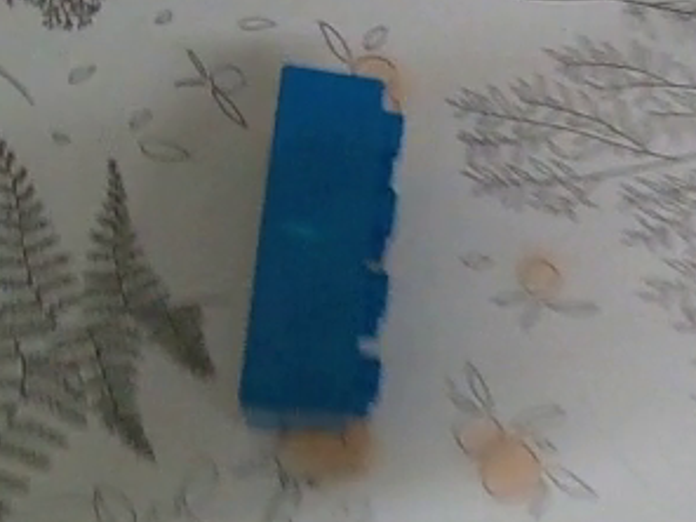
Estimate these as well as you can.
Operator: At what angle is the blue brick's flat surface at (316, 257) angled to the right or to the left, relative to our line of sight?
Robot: 2° to the right
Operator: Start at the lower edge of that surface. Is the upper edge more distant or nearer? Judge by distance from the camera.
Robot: more distant
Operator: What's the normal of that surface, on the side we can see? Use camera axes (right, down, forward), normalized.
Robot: [0.06, -0.29, -0.95]
